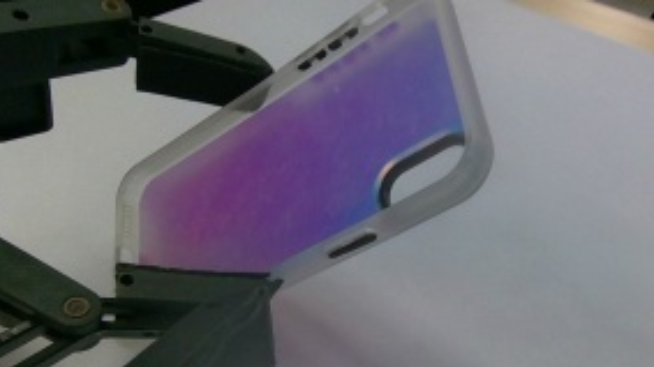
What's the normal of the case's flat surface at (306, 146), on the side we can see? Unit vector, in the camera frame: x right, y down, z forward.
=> x=-0.65, y=-0.39, z=-0.65
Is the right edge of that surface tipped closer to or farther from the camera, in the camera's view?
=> closer to the camera
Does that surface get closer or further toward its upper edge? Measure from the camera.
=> further
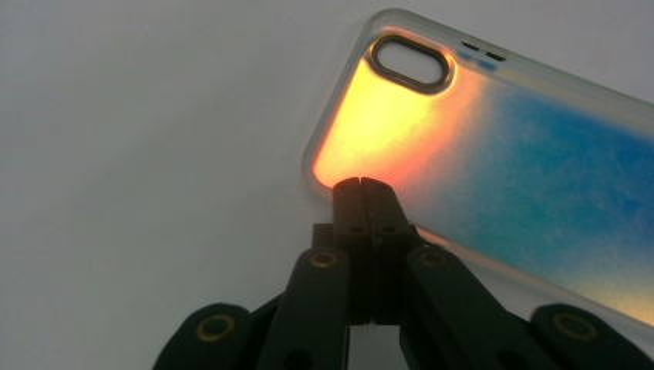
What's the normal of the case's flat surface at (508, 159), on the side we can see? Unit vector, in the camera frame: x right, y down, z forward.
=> x=-0.03, y=-0.18, z=-0.98
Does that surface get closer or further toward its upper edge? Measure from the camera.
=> further
